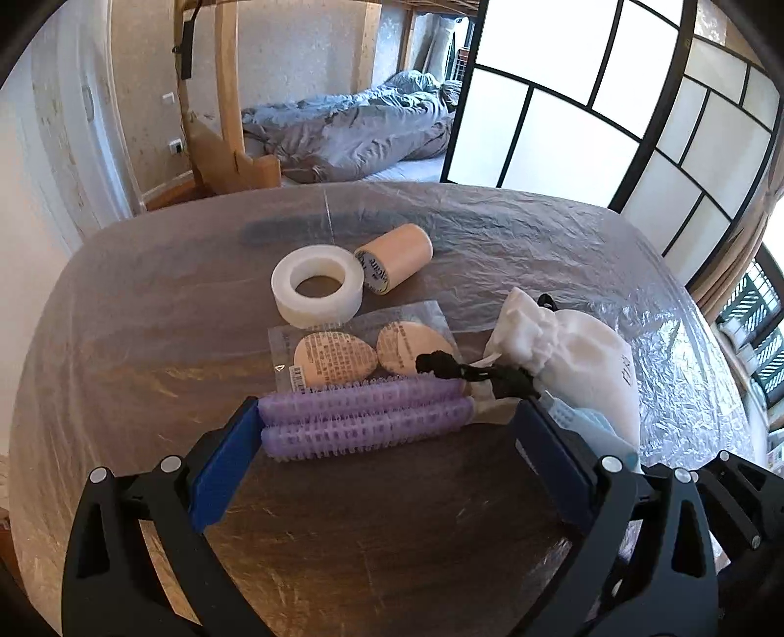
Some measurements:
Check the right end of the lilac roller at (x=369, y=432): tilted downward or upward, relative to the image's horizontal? Up.
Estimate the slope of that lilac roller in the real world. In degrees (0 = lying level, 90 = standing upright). 1 deg.
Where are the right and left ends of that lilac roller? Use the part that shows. (x=475, y=409) and (x=262, y=446)
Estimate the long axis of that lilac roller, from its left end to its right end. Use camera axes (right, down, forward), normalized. (0.97, -0.13, 0.21)
